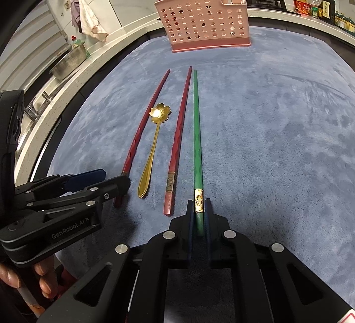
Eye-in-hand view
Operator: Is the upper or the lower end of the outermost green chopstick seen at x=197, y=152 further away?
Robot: upper
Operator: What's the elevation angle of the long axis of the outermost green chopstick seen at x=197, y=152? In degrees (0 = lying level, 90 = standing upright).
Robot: 1°
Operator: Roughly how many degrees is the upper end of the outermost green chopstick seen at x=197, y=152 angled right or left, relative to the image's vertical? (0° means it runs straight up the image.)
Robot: 2° left
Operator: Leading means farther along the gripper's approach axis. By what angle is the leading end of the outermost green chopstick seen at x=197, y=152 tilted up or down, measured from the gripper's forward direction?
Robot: 48° up
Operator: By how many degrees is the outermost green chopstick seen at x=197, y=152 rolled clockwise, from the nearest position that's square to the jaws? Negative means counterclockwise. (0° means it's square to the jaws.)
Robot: -2
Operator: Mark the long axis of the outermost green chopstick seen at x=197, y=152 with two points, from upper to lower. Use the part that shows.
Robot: x=195, y=69 and x=200, y=236
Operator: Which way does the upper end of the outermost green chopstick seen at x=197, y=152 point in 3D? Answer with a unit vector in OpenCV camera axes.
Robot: x=0.04, y=-0.87, z=0.49
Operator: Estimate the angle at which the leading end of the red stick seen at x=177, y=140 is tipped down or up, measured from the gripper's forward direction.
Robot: 48° up
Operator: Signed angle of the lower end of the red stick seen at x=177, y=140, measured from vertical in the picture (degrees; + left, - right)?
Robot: 8
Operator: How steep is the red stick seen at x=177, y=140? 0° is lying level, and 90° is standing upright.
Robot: 1°
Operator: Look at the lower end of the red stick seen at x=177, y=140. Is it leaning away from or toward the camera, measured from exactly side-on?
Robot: toward
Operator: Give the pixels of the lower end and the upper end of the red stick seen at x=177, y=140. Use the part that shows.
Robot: x=168, y=216 and x=190, y=66
